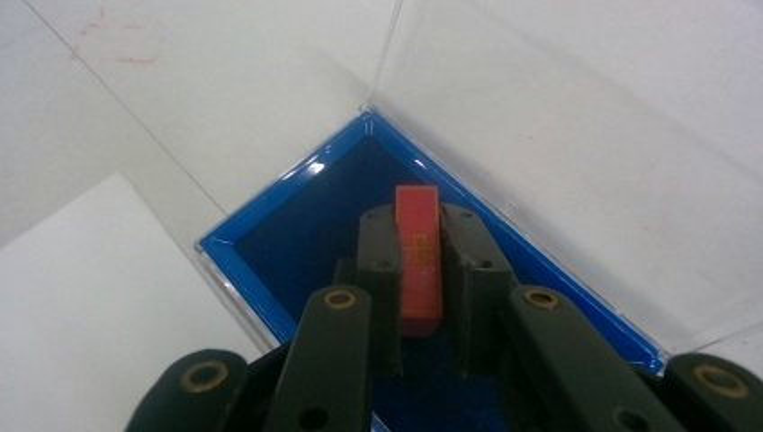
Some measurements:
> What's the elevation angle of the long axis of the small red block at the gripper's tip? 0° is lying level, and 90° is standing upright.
4 degrees
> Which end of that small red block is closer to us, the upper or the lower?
lower
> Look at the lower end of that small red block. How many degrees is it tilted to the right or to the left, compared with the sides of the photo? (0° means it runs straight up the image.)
3 degrees right
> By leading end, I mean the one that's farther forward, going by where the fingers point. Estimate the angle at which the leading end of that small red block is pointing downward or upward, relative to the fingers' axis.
45 degrees up
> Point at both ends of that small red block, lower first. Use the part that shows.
424,335 and 416,185
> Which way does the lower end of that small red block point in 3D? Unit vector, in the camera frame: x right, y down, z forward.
x=0.01, y=0.89, z=-0.46
